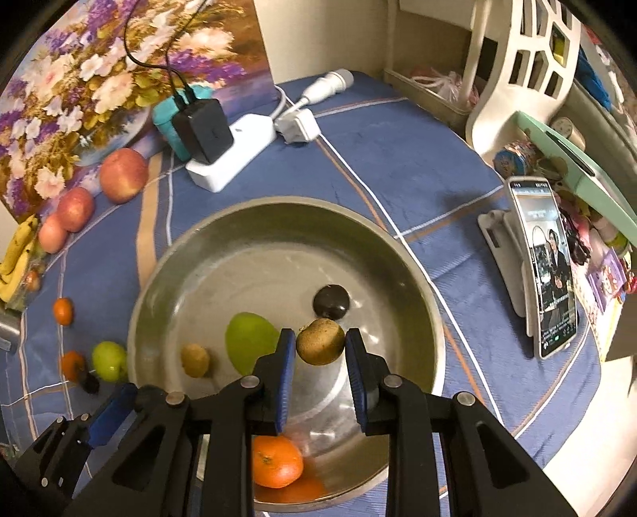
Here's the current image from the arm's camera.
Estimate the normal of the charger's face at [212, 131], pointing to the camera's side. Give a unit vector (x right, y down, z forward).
x=0.85, y=0.44, z=-0.30
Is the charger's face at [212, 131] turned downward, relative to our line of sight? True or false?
True.
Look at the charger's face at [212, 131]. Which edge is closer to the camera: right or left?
The left edge.
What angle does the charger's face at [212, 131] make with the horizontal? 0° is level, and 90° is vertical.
89°.
